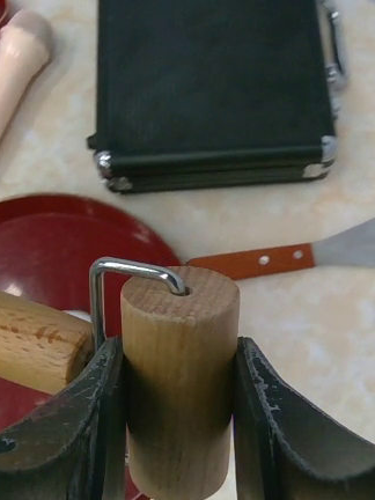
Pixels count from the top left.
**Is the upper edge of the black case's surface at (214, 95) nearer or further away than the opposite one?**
further away

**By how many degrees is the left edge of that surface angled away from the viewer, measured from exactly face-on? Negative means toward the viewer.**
1

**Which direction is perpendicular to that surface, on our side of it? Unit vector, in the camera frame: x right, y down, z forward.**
[-0.07, -0.33, -0.94]

